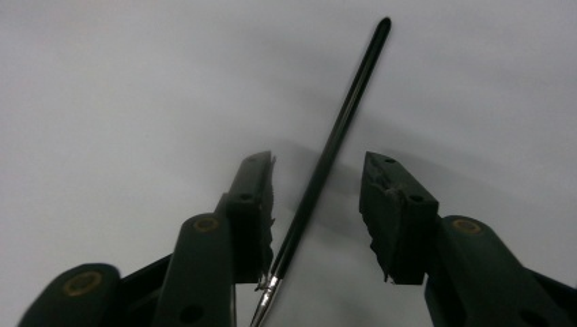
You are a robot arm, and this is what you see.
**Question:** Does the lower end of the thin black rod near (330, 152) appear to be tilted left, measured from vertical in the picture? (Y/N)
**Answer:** Y

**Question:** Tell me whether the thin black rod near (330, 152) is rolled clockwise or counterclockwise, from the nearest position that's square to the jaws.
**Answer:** Clockwise

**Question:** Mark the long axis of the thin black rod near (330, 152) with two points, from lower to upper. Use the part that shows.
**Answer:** (276, 276) and (388, 18)

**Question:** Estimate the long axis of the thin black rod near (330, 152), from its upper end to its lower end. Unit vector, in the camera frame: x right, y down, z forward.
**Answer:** (-0.40, 0.91, -0.04)

